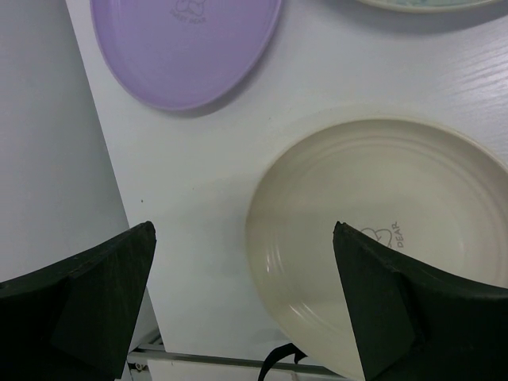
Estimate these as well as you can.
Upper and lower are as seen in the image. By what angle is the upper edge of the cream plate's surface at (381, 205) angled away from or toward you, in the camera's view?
Toward by 13 degrees.
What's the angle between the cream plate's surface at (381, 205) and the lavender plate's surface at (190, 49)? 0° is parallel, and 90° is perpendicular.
1 degree.
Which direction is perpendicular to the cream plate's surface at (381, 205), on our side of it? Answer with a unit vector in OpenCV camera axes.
[-0.47, 0.18, -0.87]
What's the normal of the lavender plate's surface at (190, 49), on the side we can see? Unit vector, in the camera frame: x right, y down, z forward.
[-0.45, 0.20, -0.87]
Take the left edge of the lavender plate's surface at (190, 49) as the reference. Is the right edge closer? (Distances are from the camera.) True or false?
True.
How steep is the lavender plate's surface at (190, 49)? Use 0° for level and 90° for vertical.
1 degree.
